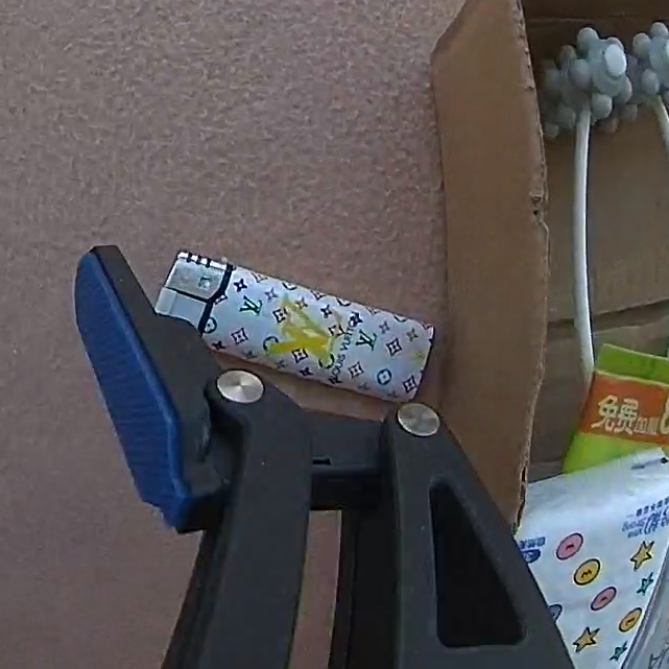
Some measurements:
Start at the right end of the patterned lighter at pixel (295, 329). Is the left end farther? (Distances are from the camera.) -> nope
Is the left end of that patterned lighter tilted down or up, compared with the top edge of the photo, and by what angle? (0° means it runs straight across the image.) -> up by 19 degrees
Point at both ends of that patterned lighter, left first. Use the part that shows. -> (164, 282) and (424, 372)
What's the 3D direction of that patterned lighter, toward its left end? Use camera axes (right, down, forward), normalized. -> [-0.91, -0.33, -0.23]
